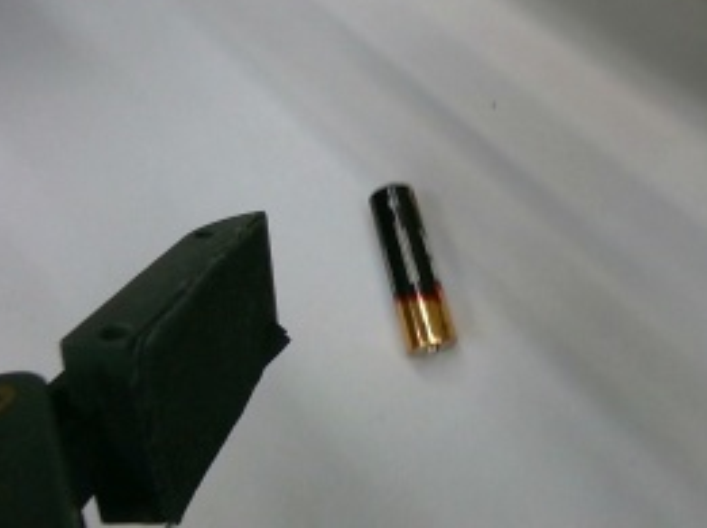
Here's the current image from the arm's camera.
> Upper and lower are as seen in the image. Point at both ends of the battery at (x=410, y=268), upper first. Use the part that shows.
(x=388, y=185) and (x=433, y=352)
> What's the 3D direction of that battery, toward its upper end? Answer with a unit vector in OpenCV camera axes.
x=-0.21, y=-0.91, z=0.36
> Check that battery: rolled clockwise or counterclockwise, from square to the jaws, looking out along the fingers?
CCW
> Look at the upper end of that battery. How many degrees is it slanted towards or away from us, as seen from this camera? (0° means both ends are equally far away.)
away by 20 deg
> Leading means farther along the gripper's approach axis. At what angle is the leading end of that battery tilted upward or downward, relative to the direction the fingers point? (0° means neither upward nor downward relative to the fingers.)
up by 47 deg
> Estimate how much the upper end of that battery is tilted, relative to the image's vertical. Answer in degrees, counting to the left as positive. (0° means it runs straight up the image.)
15
